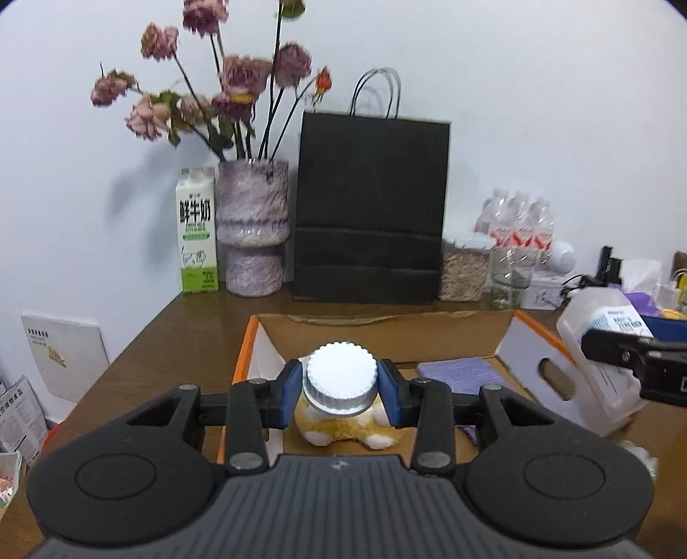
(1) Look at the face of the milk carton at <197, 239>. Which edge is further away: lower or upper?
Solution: The lower edge
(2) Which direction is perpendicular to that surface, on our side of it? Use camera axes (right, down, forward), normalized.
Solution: (0.28, 0.30, -0.91)
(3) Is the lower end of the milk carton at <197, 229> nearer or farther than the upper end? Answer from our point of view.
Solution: Farther
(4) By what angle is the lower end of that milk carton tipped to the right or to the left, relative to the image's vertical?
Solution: 1 degree to the right
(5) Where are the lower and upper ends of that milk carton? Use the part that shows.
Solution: <200, 292> and <197, 167>
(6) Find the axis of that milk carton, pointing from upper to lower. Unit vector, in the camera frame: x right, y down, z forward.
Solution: (-0.07, 0.95, 0.29)
